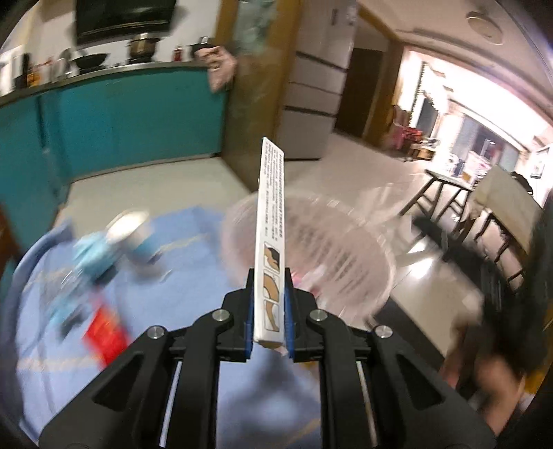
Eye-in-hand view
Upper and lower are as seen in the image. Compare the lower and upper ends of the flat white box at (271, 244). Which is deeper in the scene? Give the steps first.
Ends: lower (269, 349); upper (272, 137)
Axis, upper to lower (right, down, forward): x=0.00, y=0.81, z=-0.59
Result: Upper.
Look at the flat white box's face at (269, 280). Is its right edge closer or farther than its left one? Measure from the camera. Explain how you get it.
Normal (right, down, forward): x=0.73, y=-0.40, z=-0.55
Result: Farther.
